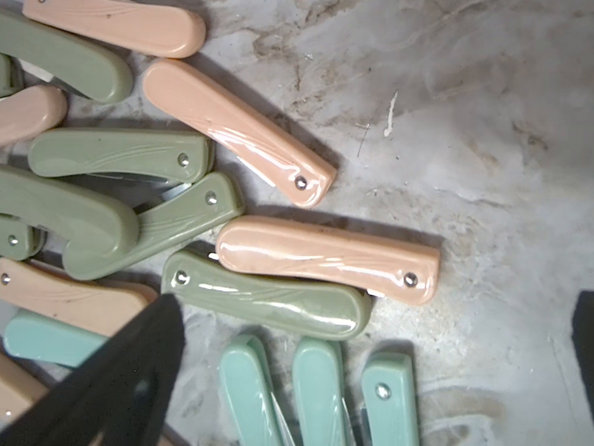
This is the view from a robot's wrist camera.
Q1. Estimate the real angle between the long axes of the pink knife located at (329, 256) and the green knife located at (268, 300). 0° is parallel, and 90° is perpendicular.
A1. 3°.

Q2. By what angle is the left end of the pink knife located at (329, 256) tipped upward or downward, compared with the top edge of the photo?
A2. 11° upward.

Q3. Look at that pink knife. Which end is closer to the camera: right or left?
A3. The right end.

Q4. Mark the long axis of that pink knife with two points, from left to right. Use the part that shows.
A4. (217, 235) and (439, 277)

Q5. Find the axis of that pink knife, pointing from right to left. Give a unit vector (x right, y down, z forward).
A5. x=-0.93, y=-0.18, z=0.32

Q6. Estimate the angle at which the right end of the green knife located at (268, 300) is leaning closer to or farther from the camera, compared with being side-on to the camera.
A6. 25° closer to the camera.

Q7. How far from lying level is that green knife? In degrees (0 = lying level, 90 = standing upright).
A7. 2°.

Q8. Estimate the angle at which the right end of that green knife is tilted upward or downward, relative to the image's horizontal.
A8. 13° downward.

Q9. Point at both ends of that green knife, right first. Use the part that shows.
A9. (370, 323) and (159, 276)

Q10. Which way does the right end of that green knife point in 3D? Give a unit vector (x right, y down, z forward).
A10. x=0.91, y=0.17, z=-0.38

